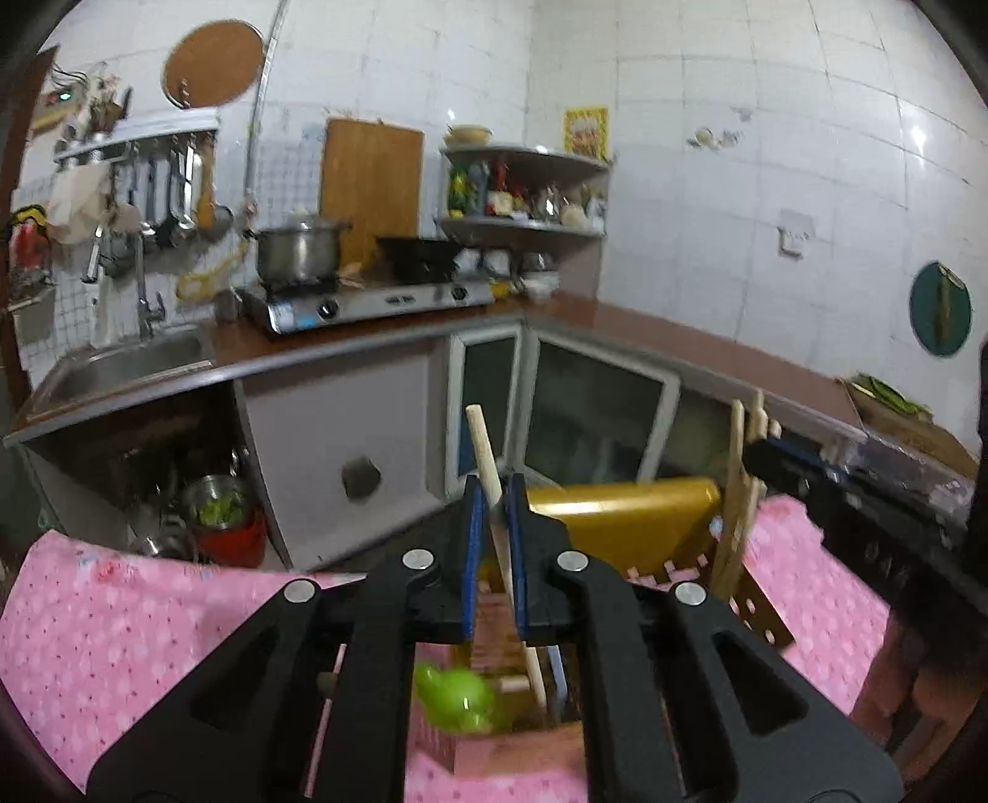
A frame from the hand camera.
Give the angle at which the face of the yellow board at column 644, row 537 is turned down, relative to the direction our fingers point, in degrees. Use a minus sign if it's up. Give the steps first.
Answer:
Normal (right, down, forward): x=0.14, y=0.40, z=-0.91
Fingers: x=-0.01, y=-0.28, z=0.96
Result: 7
